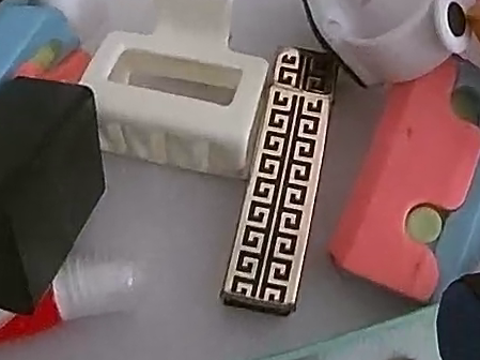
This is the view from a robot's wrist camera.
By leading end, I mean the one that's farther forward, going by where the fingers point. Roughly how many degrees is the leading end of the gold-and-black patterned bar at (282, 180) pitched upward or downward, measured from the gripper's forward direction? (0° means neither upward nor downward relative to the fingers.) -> Up by 47 degrees
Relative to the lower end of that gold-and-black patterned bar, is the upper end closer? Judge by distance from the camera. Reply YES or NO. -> NO
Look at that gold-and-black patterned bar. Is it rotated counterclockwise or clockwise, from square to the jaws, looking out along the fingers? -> CW
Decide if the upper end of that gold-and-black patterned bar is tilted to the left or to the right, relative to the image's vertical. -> Right
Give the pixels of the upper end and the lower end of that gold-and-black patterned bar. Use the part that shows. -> (309, 48) and (252, 311)
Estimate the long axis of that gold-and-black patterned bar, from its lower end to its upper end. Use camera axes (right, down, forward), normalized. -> [0.22, -0.91, 0.35]
